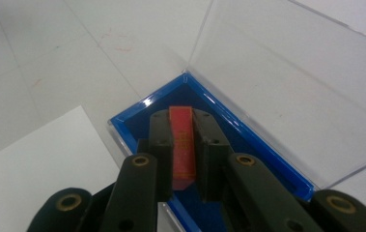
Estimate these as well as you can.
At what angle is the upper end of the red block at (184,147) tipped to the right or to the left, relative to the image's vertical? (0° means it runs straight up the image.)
left by 2°
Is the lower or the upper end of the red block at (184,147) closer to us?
lower
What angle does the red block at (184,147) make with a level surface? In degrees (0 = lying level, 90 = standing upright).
1°
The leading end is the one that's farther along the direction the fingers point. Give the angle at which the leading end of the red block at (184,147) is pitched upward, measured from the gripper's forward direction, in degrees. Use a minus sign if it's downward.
42
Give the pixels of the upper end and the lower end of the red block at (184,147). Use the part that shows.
(182,106) and (185,190)
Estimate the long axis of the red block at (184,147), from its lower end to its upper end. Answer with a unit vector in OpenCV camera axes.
[-0.03, -0.87, 0.49]
